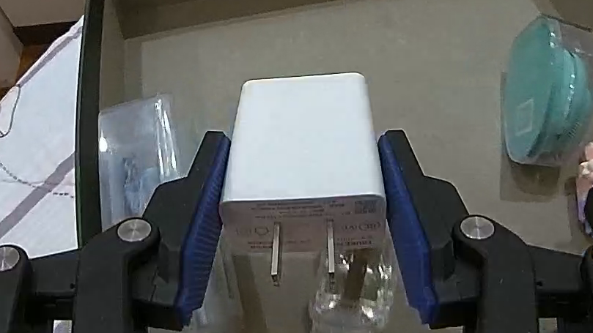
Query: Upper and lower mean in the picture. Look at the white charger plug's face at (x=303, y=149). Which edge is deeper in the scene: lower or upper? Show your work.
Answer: Normal (right, down, forward): x=-0.09, y=-0.64, z=-0.76
Result: upper
